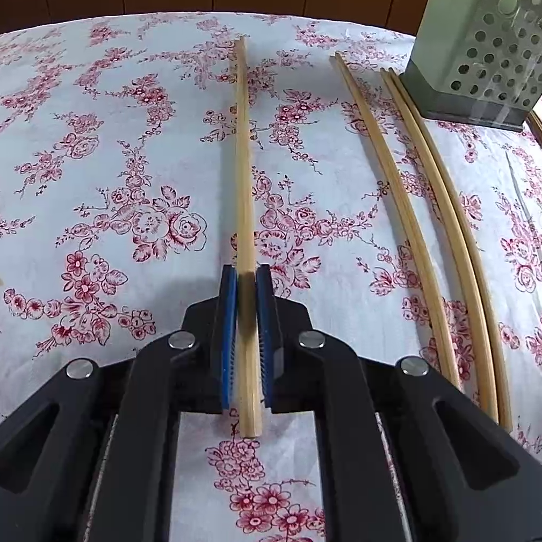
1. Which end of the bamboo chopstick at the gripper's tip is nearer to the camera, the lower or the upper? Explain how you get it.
Ends: upper [241, 37]; lower [250, 437]
Axis, lower to upper (right, down, forward): x=-0.06, y=-0.91, z=0.41
Result: The lower end.
